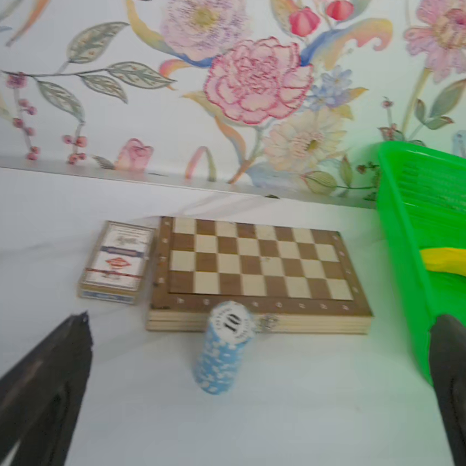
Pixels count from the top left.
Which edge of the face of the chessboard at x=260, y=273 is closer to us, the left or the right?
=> left
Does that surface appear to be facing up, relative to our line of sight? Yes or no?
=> yes
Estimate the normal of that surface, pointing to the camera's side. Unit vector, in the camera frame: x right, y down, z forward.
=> [0.20, -0.70, -0.68]
